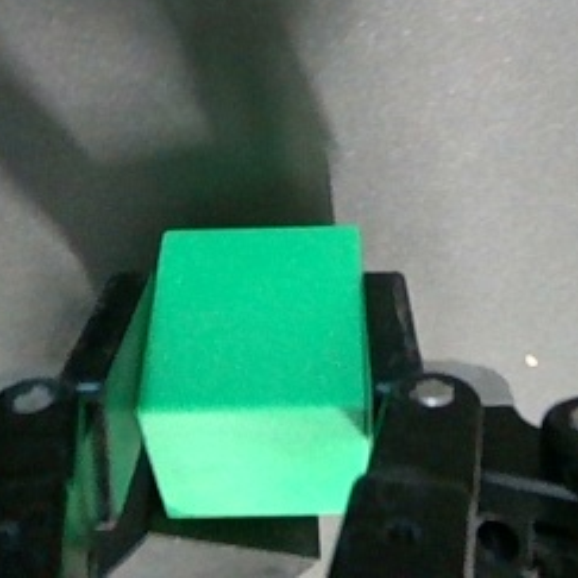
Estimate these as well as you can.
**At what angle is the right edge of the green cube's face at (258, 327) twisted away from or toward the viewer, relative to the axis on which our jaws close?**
Away by 1 deg

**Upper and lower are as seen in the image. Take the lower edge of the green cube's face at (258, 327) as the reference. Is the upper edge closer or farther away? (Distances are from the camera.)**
Farther away

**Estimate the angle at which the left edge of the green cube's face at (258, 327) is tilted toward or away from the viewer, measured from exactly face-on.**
Away by 3 deg

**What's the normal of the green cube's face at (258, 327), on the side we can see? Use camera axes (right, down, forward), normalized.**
(-0.02, -0.59, -0.81)

